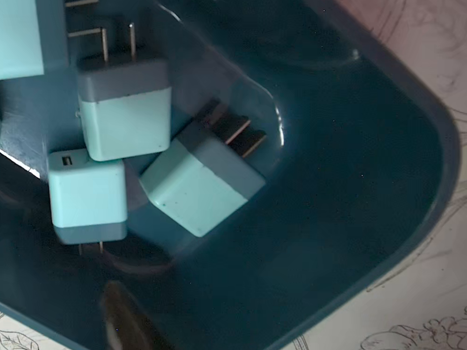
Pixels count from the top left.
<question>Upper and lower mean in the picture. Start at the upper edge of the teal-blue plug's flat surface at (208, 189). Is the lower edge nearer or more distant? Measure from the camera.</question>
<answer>more distant</answer>
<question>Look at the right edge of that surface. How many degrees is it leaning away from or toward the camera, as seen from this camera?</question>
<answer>26 degrees away from the camera</answer>
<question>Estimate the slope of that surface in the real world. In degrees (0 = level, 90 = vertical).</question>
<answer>3 degrees</answer>
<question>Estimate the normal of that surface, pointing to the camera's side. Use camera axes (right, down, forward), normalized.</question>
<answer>(0.43, 0.47, -0.77)</answer>
